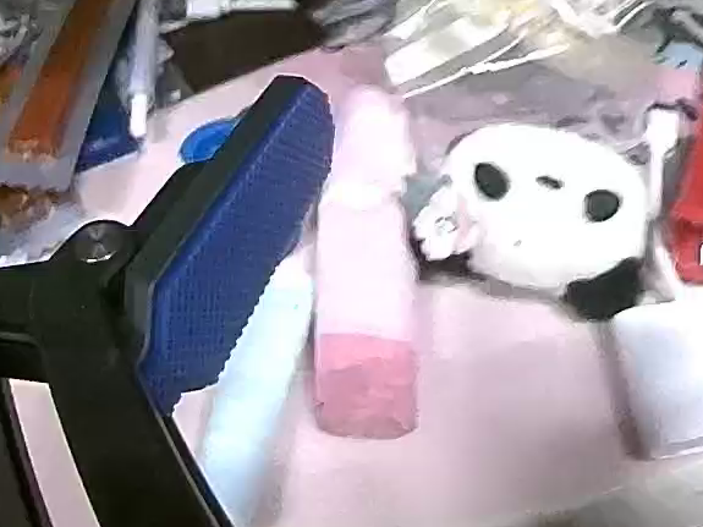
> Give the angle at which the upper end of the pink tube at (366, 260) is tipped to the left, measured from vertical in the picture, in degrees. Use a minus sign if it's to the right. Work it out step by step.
Ends: upper (379, 79); lower (364, 440)
Result: -2
